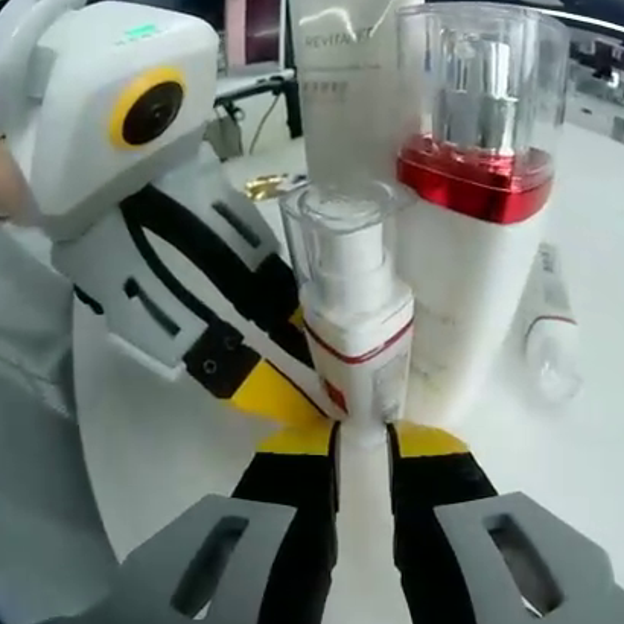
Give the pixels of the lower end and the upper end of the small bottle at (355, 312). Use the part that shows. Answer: (377, 444) and (334, 180)
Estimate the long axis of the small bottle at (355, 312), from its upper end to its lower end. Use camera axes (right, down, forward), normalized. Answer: (0.20, 0.78, 0.60)
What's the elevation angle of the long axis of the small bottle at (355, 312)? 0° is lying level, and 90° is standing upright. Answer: 82 degrees
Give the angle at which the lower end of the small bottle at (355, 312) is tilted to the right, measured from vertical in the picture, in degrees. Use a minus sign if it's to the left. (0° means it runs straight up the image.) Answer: 9
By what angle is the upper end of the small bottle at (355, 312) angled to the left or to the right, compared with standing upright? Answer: 3 degrees left
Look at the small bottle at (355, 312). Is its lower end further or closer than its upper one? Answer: further
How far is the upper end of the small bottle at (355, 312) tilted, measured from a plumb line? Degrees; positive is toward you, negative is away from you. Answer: -8
